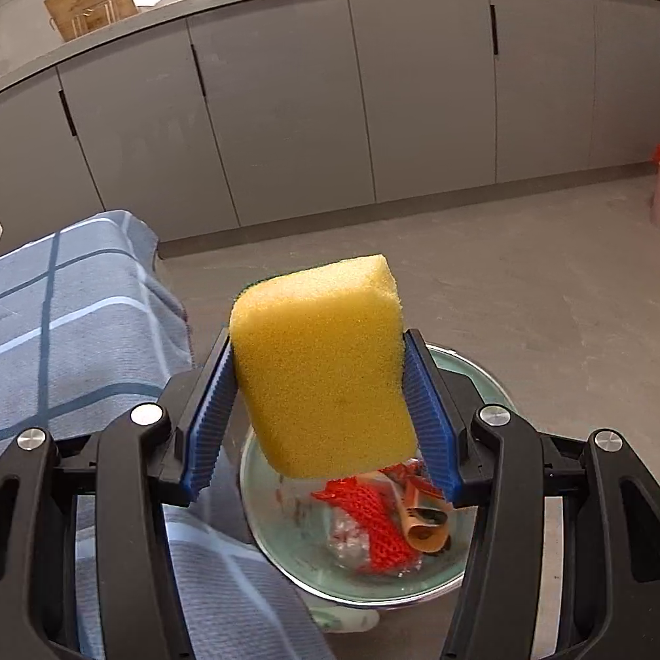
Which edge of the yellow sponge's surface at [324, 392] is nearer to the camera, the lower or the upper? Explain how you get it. Normal (right, down, forward): x=0.05, y=0.39, z=-0.92
Result: the upper edge
